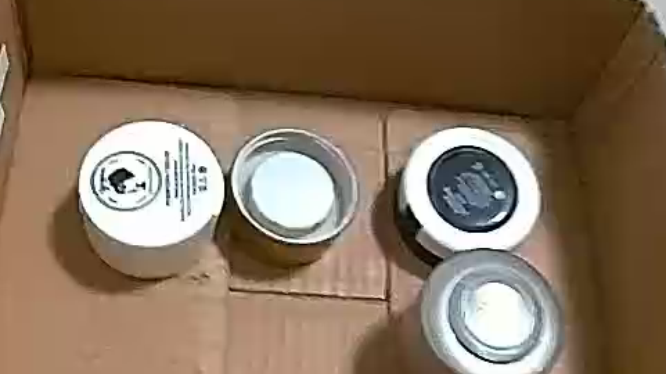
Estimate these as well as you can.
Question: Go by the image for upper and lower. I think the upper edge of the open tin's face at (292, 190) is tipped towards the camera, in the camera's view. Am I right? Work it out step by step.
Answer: Normal (right, down, forward): [0.22, -0.43, -0.88]
Result: nope

